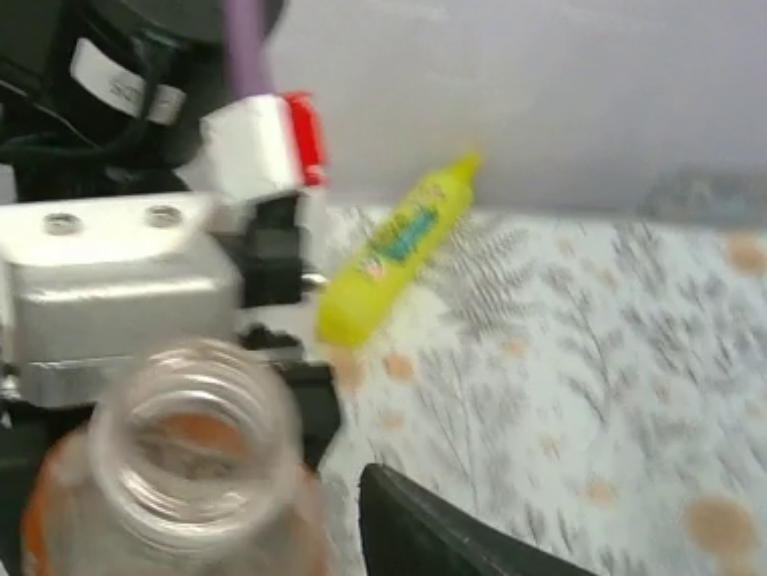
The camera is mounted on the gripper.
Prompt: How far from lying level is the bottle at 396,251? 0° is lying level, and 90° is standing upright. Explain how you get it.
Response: Ends: upper 477,154; lower 321,340
Axis, lower to upper (right, down, forward): (0.48, -0.60, 0.64)
Up: (0.10, -0.64, -0.76)
Result: 3°

